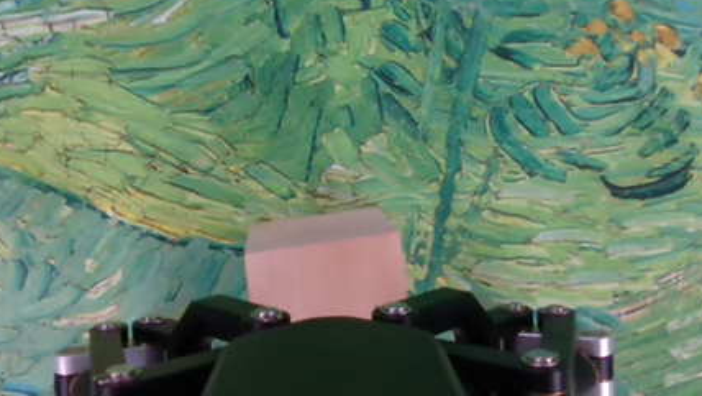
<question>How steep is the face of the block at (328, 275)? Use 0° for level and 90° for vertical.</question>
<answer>2 degrees</answer>
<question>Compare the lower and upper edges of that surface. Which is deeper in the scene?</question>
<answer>the lower edge</answer>
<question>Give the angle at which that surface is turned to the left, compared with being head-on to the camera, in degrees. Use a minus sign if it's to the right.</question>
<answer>-3</answer>
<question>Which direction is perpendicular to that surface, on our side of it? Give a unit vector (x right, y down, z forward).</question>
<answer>(0.09, 0.11, -0.99)</answer>
